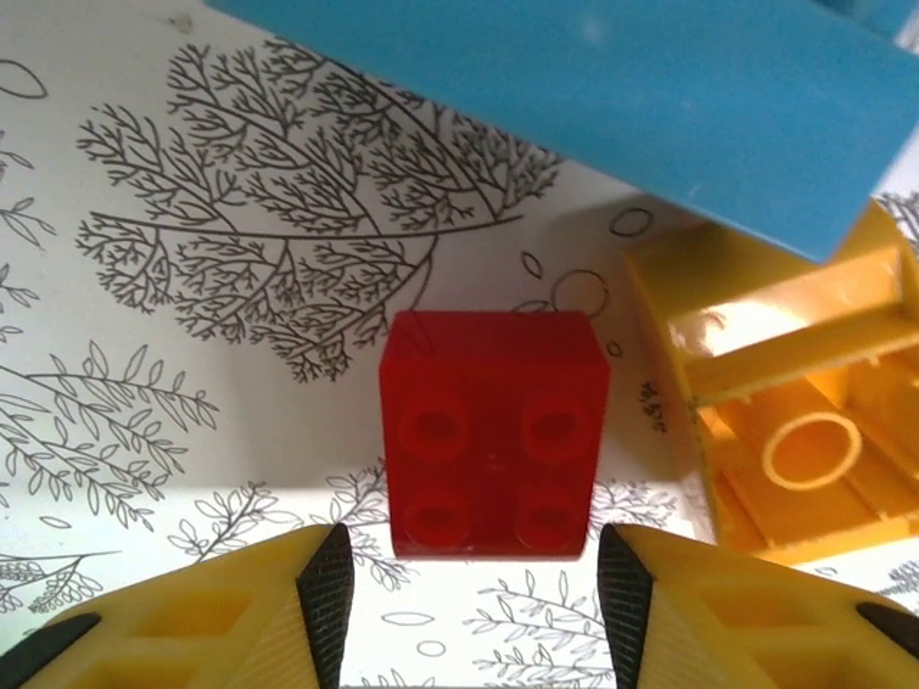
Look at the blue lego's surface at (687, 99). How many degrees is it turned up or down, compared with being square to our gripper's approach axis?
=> Down by 1°
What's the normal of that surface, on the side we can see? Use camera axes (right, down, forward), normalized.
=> (-0.03, 0.45, -0.89)
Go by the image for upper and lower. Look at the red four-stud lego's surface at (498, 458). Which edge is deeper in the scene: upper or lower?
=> The lower edge
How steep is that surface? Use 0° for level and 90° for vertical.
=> 1°
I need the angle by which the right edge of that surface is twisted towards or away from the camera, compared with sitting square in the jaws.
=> Away from the camera by 1°
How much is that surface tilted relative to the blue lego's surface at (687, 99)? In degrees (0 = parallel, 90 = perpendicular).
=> 3°
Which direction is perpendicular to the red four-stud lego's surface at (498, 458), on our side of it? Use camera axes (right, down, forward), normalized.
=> (0.00, 0.41, -0.91)
